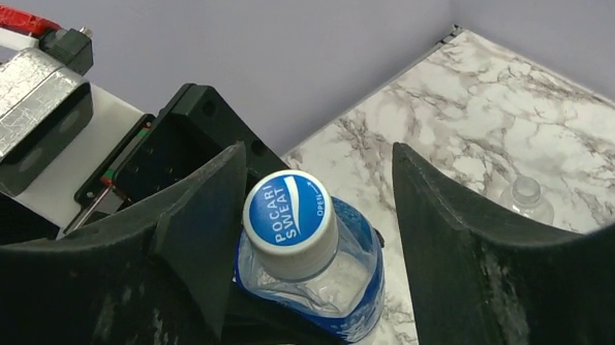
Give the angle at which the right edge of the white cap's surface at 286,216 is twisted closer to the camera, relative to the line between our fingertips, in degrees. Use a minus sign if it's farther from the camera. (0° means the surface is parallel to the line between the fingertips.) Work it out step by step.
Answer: Normal (right, down, forward): [-0.12, -0.47, -0.87]
Line between the fingertips: [1.00, -0.01, -0.08]
Result: 3
